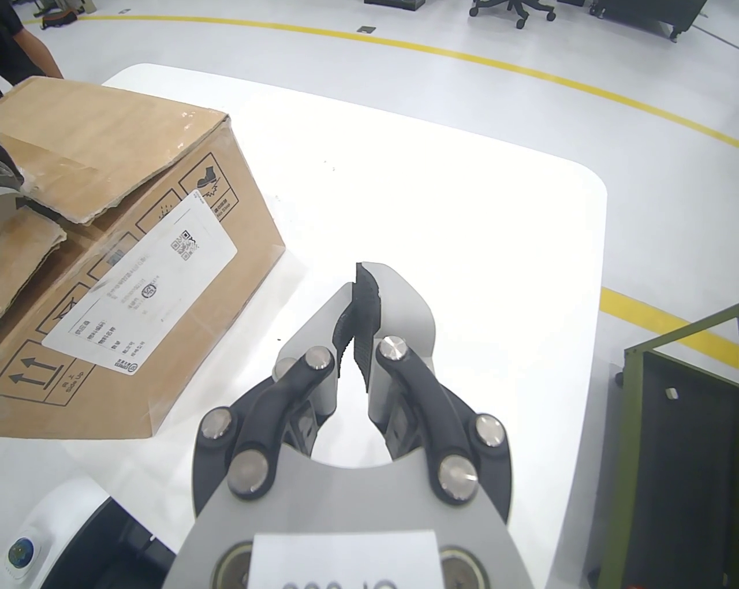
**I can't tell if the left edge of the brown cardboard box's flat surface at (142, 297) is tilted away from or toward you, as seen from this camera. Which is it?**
Toward me

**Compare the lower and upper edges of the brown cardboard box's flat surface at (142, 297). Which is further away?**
The lower edge

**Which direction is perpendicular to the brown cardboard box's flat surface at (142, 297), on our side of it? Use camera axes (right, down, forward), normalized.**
(0.89, 0.41, -0.20)

